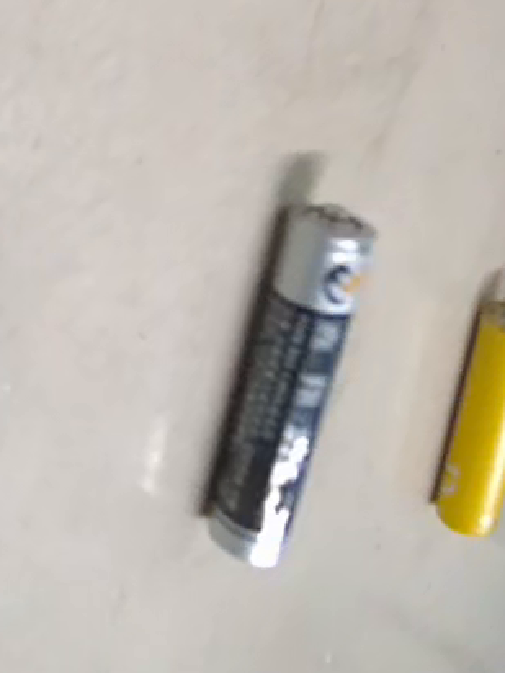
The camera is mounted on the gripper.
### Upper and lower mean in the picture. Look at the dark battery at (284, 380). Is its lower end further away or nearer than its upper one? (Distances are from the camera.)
Further away

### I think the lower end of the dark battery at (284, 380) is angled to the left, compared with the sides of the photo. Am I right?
Yes

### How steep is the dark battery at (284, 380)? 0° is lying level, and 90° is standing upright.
1°

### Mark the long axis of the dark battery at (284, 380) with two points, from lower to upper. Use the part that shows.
(236, 559) and (330, 205)

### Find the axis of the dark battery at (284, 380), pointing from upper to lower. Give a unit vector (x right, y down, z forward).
[-0.25, 0.89, 0.37]

